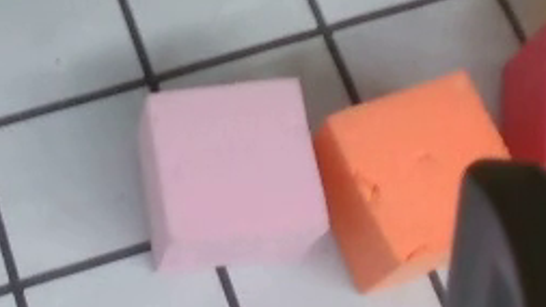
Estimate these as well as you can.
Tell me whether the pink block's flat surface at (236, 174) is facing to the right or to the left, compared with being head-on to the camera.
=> to the right
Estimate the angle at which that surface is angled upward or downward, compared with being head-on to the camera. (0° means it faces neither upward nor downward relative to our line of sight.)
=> 16° upward
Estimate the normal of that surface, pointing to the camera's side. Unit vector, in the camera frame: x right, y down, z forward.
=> (0.20, -0.29, -0.94)
